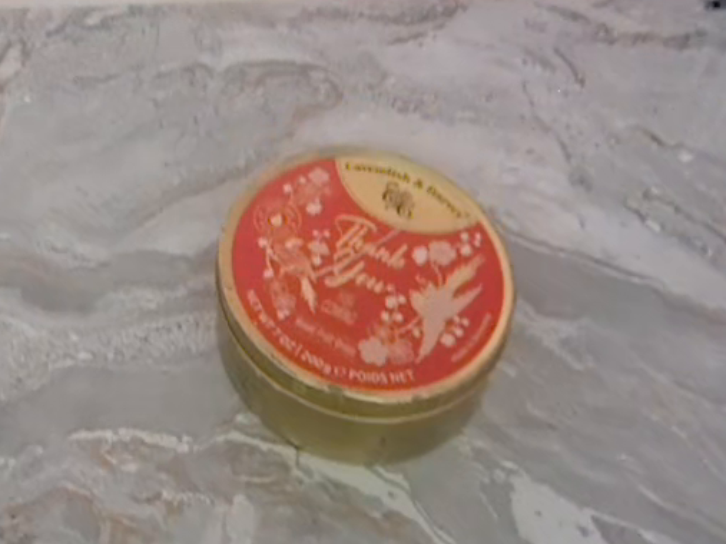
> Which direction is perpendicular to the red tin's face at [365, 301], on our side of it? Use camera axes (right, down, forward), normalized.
[0.13, -0.60, -0.79]
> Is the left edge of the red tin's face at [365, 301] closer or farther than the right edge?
closer
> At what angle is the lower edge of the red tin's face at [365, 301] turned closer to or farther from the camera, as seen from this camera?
closer by 36°
